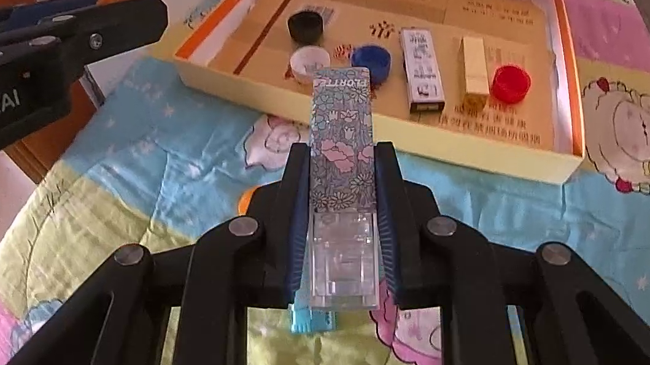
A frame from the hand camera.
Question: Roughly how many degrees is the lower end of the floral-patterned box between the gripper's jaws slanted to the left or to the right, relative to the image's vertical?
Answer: 0 deg

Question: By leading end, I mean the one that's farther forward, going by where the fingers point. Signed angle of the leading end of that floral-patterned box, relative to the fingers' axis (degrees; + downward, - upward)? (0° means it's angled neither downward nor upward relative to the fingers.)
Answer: -41

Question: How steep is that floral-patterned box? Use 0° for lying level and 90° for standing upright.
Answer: 13 deg

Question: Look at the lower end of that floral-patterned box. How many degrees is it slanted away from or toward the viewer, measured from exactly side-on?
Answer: 15 deg toward

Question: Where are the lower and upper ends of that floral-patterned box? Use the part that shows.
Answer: (344, 313) and (343, 67)

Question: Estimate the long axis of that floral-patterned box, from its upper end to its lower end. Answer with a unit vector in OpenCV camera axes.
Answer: x=-0.02, y=0.97, z=-0.26

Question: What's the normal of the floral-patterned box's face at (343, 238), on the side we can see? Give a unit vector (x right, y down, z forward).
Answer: x=-0.10, y=-0.23, z=-0.97

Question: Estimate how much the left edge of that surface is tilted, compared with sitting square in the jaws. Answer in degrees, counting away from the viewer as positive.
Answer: 3

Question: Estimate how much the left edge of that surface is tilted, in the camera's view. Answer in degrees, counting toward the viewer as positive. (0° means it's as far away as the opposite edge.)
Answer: -3

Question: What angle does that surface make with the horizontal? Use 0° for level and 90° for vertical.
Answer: 15 deg

